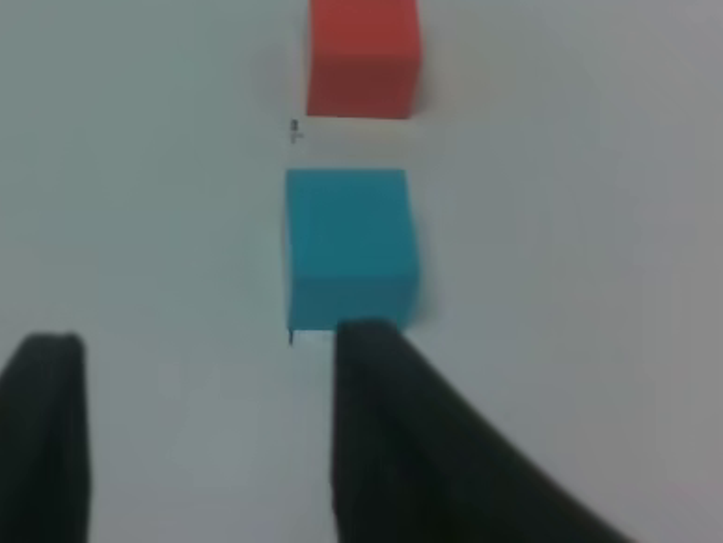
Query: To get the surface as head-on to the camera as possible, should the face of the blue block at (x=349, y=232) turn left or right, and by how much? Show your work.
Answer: Normal (right, down, forward): [0.13, -0.45, -0.88]
Result: Turn it 8° left
